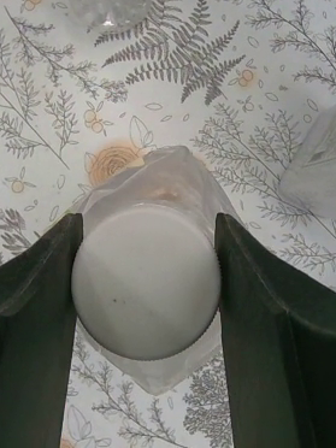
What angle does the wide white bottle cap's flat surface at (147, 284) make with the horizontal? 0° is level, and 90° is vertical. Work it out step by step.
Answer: Normal (right, down, forward): (0.07, 0.04, -1.00)
Up: (0.01, 0.04, -1.00)
Result: 3°
